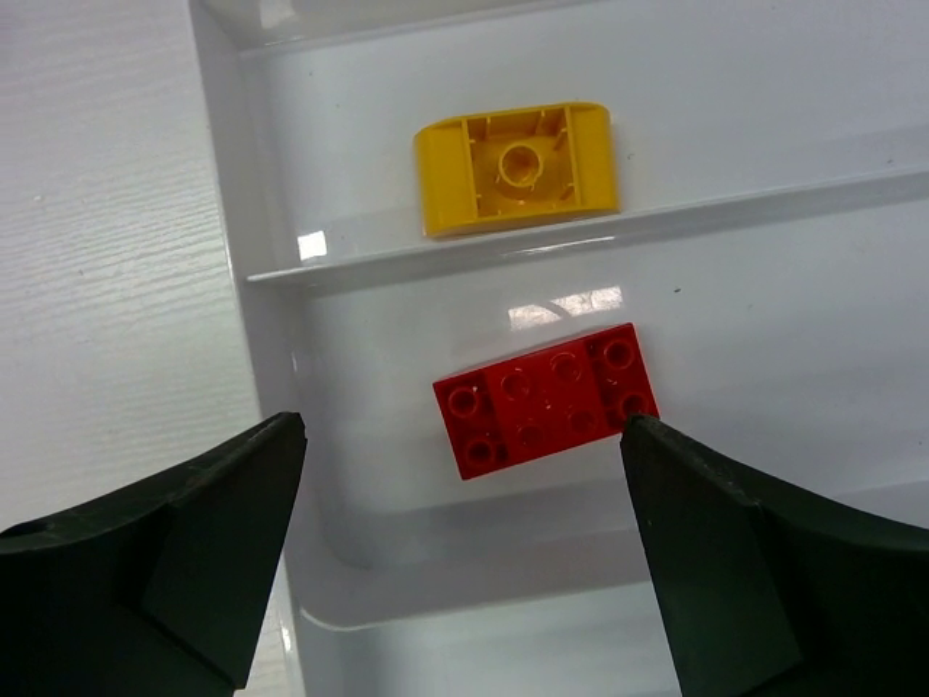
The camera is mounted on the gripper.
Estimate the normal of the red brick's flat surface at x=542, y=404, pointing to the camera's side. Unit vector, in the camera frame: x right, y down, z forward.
x=-0.04, y=0.04, z=-1.00
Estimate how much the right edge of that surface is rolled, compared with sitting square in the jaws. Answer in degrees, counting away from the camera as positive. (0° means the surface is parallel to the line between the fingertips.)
-2
